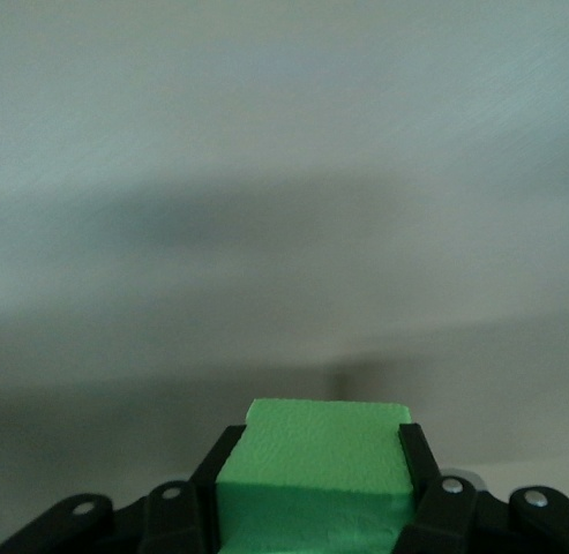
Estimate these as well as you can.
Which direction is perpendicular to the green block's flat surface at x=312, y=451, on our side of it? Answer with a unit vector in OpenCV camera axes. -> [-0.01, -0.97, -0.22]
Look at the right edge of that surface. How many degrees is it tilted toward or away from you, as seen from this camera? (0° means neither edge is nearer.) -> toward by 1°
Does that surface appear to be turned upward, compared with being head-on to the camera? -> yep
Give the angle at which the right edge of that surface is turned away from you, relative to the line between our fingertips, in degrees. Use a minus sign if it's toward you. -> 2
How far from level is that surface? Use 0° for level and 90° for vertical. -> 88°
